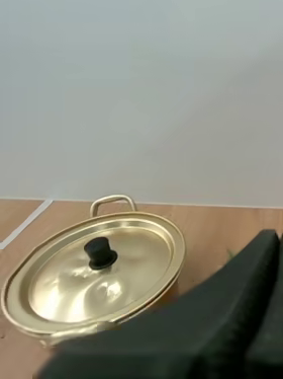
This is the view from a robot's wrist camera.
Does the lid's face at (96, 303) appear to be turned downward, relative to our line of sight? No
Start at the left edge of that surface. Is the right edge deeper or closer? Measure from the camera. Closer
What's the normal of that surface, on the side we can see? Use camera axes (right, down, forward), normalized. x=-0.20, y=-0.83, z=-0.52
